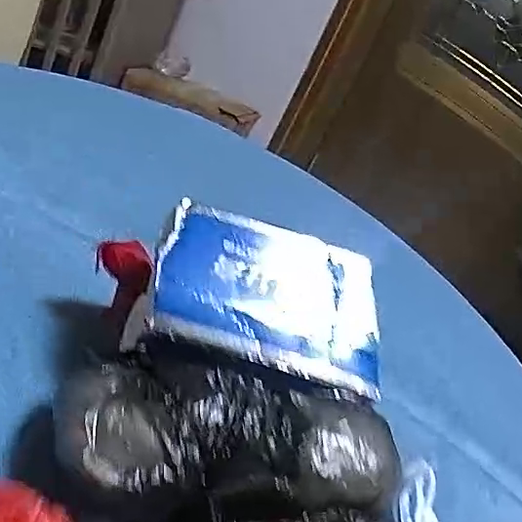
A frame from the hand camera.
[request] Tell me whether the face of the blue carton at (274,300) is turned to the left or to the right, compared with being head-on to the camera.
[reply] to the right
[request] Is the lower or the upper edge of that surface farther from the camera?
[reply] the upper edge
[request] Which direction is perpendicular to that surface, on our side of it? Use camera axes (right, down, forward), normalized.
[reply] [0.42, -0.51, -0.75]
